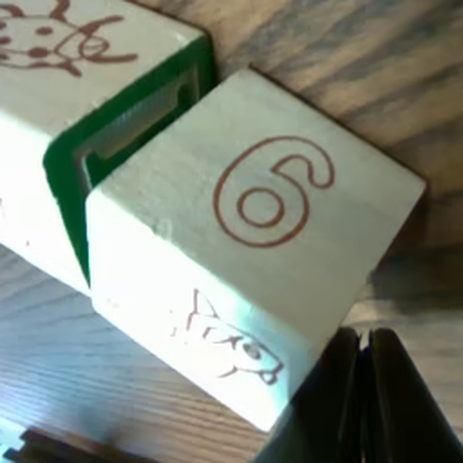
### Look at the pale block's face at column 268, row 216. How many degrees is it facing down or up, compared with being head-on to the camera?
up by 28 deg

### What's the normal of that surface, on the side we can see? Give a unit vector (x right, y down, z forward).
(0.09, -0.44, -0.90)

